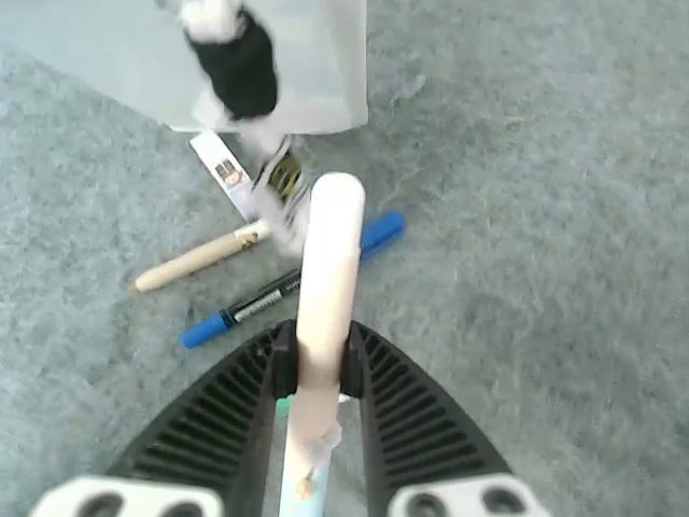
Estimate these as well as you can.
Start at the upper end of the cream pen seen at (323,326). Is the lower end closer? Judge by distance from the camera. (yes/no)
no
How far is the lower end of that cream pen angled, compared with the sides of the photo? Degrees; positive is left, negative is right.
6
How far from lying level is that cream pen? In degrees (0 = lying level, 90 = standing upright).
34 degrees
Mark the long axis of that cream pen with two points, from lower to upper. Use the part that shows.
(307,497) and (338,172)
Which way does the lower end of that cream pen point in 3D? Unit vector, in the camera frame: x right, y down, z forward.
[-0.10, 0.95, 0.28]
